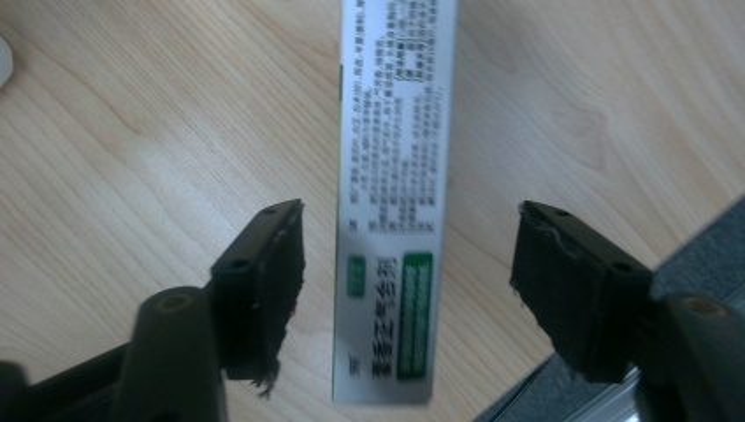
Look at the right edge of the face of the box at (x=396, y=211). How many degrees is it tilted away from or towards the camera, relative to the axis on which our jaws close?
2° away from the camera
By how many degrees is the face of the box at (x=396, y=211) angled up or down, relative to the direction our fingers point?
10° up
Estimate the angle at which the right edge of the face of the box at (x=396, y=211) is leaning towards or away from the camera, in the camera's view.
6° away from the camera
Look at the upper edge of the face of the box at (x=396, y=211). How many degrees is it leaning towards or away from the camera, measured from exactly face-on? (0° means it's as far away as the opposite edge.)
8° towards the camera
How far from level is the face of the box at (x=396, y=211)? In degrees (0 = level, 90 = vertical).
1°
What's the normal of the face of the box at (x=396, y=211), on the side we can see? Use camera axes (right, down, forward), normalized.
[0.04, 0.14, -0.99]
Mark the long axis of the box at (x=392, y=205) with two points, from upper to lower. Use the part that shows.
(x=401, y=0) and (x=382, y=406)
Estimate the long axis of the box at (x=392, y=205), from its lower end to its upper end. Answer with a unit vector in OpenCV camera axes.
[0.04, -0.99, -0.14]
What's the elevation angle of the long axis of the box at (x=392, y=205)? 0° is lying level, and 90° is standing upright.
1°
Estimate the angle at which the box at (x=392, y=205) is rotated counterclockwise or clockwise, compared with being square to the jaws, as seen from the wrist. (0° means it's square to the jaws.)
2° clockwise
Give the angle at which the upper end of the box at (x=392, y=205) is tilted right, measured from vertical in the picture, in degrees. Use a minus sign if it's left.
3
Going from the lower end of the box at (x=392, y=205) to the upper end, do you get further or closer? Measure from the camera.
closer
